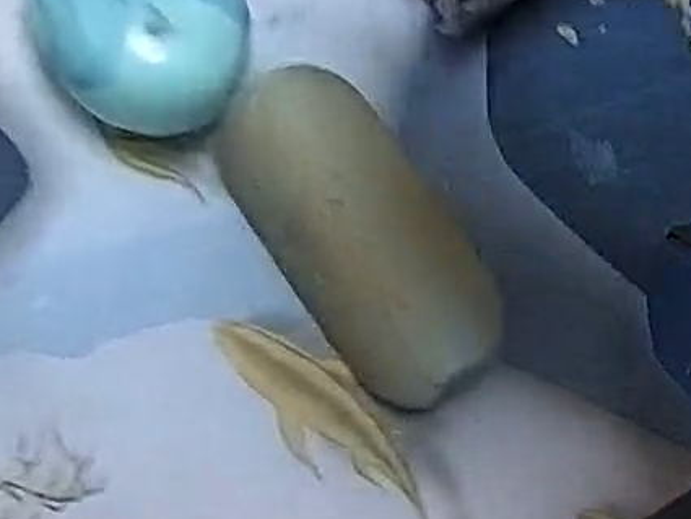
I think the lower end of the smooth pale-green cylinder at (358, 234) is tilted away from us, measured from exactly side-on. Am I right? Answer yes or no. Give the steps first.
Ends: lower (460, 387); upper (256, 80)
Axis, upper to lower (right, down, forward): [0.53, 0.81, -0.24]
Result: no
